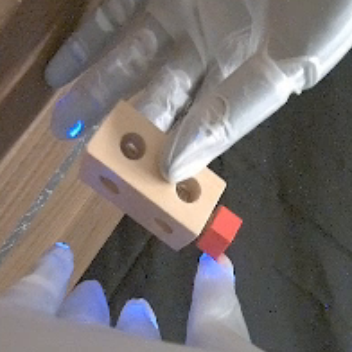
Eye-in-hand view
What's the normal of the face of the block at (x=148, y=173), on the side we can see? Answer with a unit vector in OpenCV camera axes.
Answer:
[0.24, -0.37, -0.90]
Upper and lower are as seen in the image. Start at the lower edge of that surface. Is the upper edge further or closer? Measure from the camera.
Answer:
Further
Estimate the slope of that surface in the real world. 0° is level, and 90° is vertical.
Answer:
80 degrees
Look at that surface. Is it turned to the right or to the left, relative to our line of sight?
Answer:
Right
